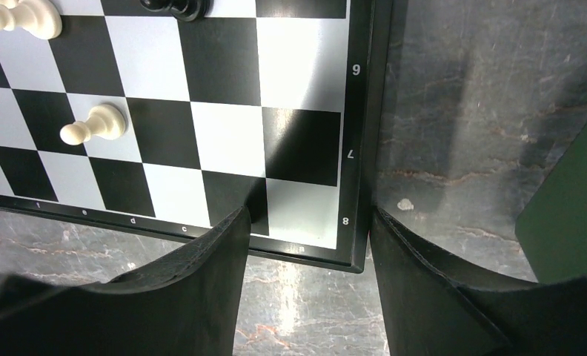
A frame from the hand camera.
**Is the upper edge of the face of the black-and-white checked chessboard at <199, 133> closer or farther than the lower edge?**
Closer.

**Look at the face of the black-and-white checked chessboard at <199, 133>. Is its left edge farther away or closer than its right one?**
Farther away.

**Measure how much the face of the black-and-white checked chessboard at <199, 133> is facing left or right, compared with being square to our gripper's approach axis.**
14° left.

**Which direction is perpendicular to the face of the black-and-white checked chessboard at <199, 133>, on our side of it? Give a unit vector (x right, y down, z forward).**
[-0.26, 0.43, -0.86]

